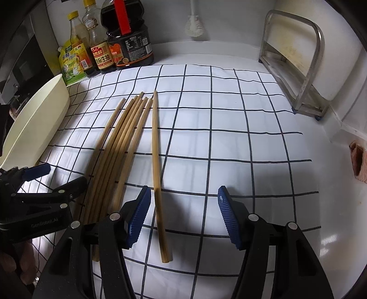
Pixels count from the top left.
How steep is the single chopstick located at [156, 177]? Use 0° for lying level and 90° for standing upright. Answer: 0 deg
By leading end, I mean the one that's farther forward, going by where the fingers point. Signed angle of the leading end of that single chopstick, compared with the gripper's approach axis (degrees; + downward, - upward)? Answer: -45
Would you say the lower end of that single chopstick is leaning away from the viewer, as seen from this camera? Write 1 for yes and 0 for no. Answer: 0
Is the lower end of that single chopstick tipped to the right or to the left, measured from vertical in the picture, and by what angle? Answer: 3 deg right
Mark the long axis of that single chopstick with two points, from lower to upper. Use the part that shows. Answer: [165, 262] and [155, 90]
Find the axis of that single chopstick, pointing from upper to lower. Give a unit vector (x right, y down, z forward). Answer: x=0.13, y=0.83, z=-0.54
